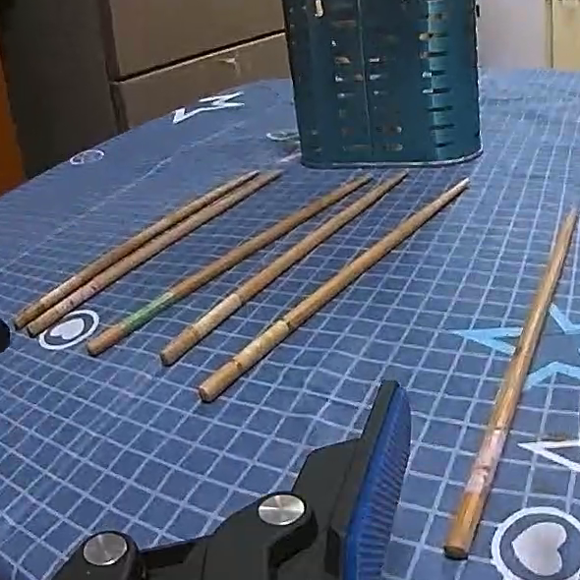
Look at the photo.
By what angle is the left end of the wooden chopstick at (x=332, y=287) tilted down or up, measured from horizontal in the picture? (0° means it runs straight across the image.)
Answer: 39° down.
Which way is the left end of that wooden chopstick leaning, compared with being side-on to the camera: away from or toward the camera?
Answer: Toward.
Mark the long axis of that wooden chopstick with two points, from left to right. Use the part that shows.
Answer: (x=199, y=397) and (x=468, y=179)
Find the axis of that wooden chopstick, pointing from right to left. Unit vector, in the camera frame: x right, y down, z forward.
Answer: [-0.64, 0.47, -0.61]
